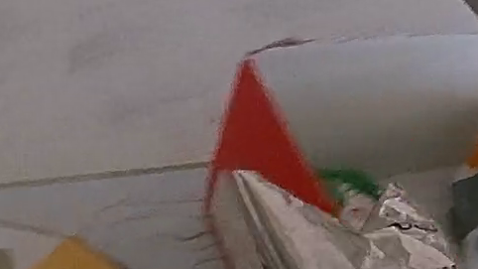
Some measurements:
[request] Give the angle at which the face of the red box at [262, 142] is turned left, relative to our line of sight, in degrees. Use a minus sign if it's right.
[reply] 64
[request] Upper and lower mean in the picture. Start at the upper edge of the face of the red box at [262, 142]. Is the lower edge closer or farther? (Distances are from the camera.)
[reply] farther
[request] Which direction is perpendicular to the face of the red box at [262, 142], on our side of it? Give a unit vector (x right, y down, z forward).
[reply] x=-0.90, y=0.11, z=-0.41
